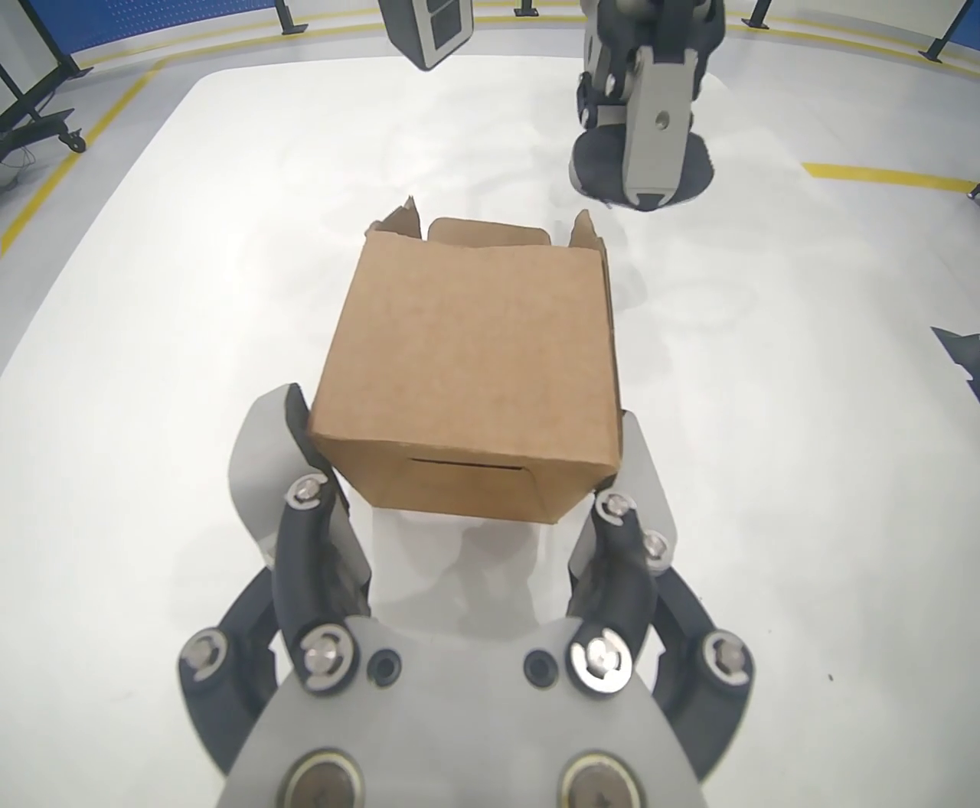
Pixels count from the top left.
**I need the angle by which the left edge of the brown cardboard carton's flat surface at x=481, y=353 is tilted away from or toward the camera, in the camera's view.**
Toward the camera by 2 degrees

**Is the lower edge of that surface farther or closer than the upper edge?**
Closer

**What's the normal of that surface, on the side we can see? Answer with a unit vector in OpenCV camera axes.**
x=0.05, y=-0.50, z=-0.86

